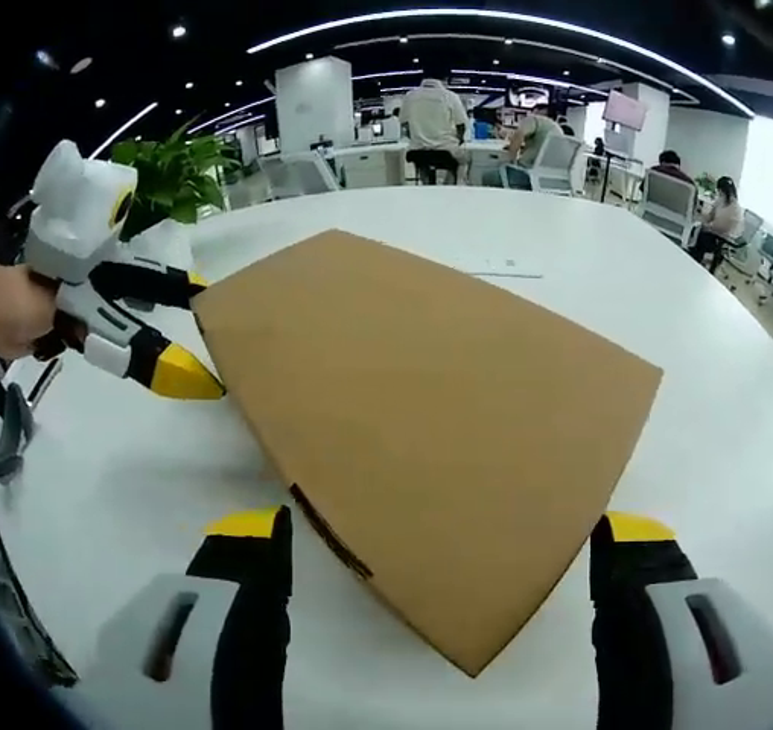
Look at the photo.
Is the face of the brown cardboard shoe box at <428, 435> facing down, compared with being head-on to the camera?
No
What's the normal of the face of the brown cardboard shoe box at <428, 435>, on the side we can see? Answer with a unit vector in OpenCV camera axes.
x=-0.12, y=-0.73, z=-0.67
